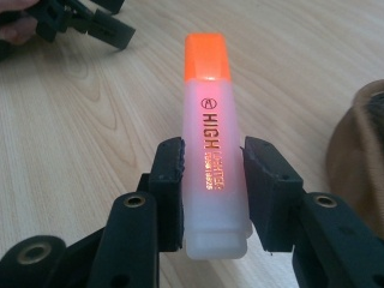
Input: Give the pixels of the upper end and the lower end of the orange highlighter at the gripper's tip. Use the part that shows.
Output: (206, 32) and (219, 258)
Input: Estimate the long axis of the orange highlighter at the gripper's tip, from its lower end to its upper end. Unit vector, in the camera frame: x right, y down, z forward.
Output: (-0.01, -0.87, 0.49)
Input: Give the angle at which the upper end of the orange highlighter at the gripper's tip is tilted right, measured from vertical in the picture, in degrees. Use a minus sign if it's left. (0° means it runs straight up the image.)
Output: -3
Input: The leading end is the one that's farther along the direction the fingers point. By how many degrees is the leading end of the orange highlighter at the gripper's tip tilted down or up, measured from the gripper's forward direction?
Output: 43 degrees up.
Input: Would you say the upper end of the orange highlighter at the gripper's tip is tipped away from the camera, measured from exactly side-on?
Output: Yes.
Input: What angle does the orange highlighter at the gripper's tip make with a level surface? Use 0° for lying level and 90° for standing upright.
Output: 8 degrees.
